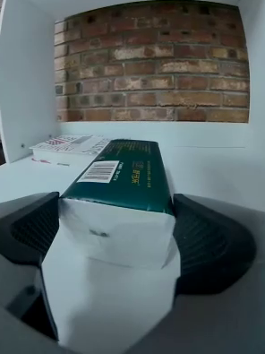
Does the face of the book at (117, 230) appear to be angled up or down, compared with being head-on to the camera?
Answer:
down
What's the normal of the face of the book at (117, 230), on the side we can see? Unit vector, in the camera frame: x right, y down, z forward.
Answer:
[-0.06, 0.42, -0.91]
